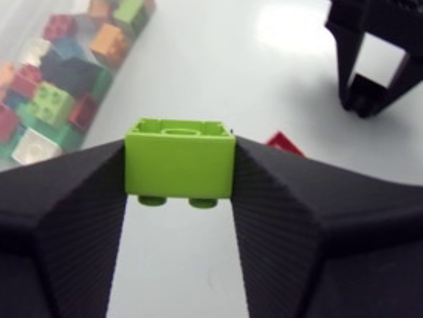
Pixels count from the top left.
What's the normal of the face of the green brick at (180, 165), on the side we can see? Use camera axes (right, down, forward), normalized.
(0.07, 0.29, -0.96)
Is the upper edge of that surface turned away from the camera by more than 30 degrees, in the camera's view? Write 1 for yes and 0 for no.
0
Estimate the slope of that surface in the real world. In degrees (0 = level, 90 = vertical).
32 degrees.
